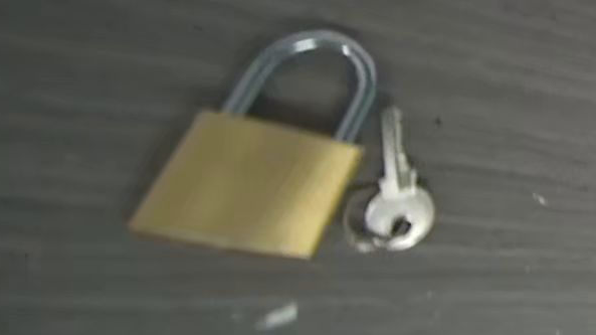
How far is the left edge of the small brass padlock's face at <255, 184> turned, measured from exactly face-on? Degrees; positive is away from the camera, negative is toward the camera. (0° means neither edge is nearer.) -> 1
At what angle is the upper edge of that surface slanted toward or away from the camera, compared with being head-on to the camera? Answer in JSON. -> {"direction": "away", "degrees": 1}
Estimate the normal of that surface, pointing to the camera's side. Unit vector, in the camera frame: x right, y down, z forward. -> (0.01, -0.03, -1.00)
